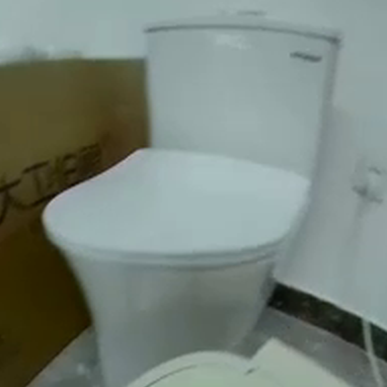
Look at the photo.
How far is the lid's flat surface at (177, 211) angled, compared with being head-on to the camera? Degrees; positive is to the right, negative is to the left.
6
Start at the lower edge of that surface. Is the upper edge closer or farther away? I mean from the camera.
farther away
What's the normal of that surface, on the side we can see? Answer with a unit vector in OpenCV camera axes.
[0.06, -0.95, -0.32]
